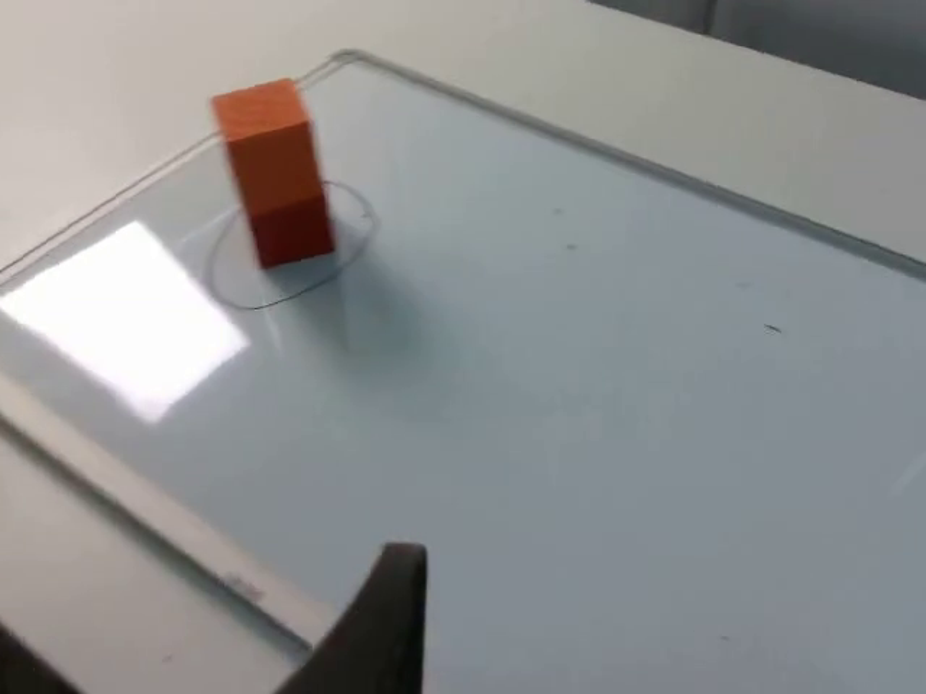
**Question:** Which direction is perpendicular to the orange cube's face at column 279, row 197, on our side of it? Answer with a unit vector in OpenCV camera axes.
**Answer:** x=0.35, y=0.73, z=-0.59

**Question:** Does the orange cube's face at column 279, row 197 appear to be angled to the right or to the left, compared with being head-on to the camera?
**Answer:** To the right.

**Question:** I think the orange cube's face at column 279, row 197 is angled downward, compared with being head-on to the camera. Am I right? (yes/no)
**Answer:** Yes.

